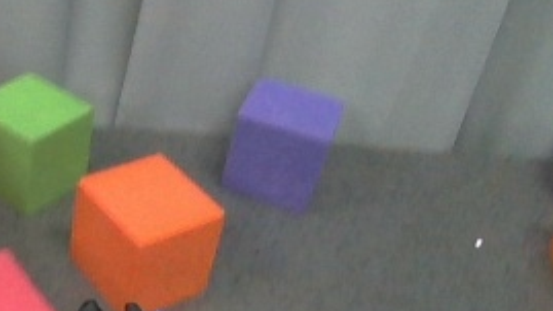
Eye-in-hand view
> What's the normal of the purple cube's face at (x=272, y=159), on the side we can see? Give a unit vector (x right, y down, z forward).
x=-0.25, y=0.47, z=-0.85
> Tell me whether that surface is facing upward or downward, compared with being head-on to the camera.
Downward
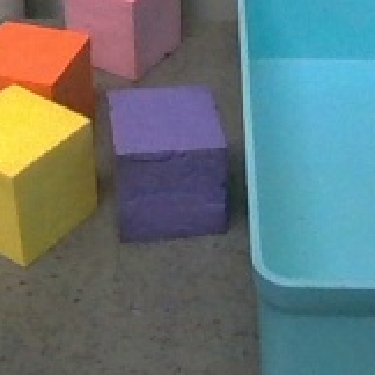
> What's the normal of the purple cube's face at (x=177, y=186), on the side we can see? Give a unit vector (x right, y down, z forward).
x=0.12, y=0.62, z=-0.77
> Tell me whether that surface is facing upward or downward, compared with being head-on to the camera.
Downward
